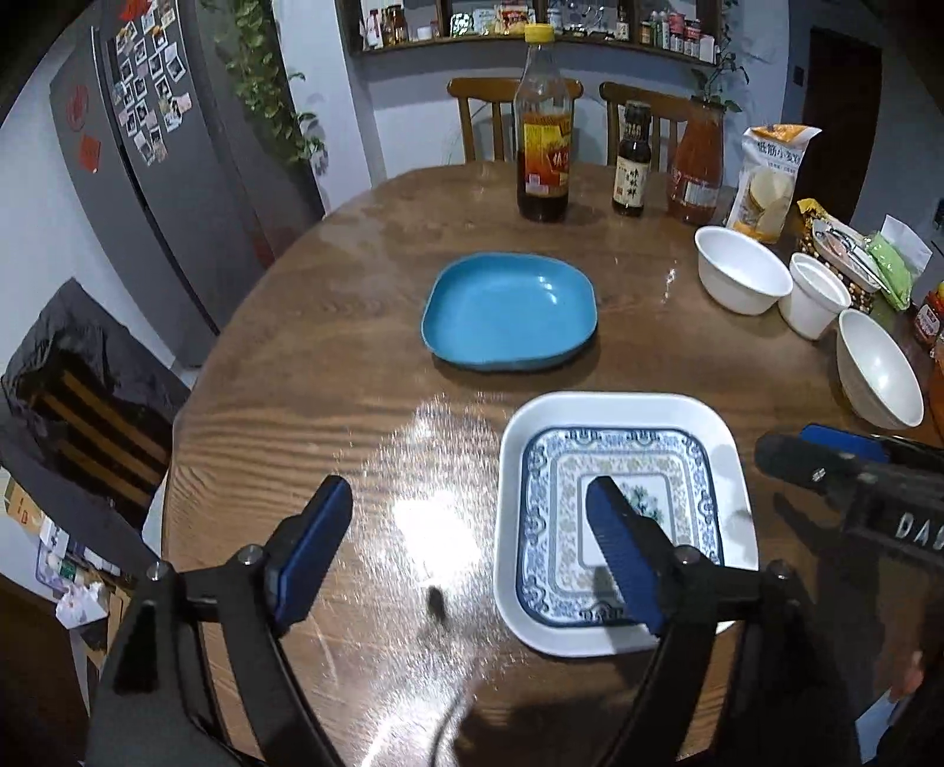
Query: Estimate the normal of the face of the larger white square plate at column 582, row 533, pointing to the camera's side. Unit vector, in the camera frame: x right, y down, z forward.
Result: [-0.07, -0.62, -0.78]
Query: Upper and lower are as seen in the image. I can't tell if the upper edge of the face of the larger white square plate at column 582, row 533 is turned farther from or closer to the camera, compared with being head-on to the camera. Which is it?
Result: farther
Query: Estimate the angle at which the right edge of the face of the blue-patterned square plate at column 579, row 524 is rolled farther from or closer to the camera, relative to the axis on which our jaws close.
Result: 5 degrees closer
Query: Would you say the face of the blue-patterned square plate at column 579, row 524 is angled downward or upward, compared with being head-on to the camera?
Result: up
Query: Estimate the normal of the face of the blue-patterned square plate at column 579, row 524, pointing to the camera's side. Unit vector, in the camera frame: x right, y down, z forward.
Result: [-0.07, -0.61, -0.79]
